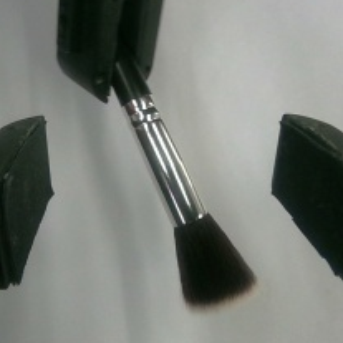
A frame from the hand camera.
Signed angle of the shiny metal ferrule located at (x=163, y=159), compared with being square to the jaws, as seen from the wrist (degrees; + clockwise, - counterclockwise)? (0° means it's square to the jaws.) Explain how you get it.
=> Ends: upper (x=135, y=98); lower (x=192, y=221)
Axis, lower to upper (right, down, forward): [-0.42, -0.91, -0.03]
Fingers: [-0.10, -0.35, 0.93]
Result: -27
